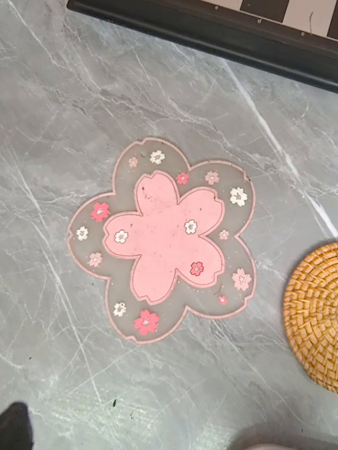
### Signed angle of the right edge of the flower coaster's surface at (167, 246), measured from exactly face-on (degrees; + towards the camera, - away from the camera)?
6

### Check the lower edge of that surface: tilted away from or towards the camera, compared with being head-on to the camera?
towards

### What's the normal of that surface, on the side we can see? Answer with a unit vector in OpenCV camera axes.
x=-0.10, y=-0.20, z=-0.98

